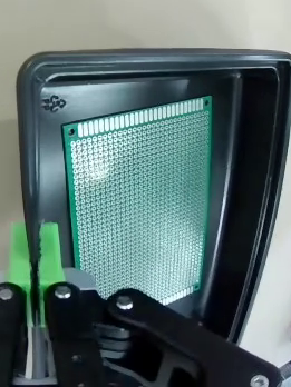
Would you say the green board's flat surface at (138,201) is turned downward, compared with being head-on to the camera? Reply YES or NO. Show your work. Normal (right, down, forward): x=0.52, y=0.36, z=-0.77
Result: YES
